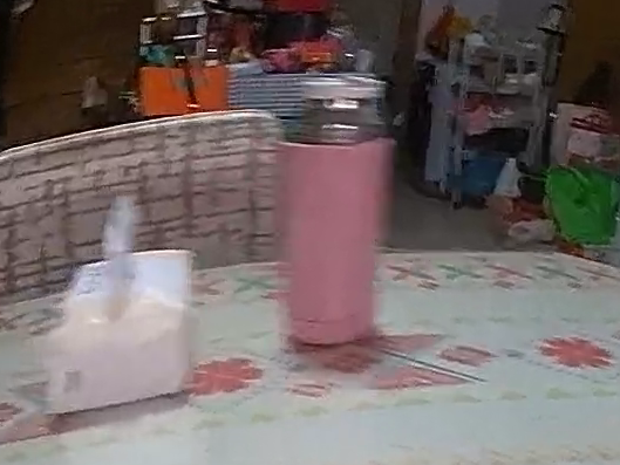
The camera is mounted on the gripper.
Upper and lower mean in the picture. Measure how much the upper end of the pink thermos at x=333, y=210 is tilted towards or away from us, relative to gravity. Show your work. Ends: upper x=342, y=74; lower x=330, y=348
Axis, lower to upper (right, down, forward): (-0.01, -0.98, -0.22)
Up: (-0.02, -0.96, -0.26)
Result: 3 deg away
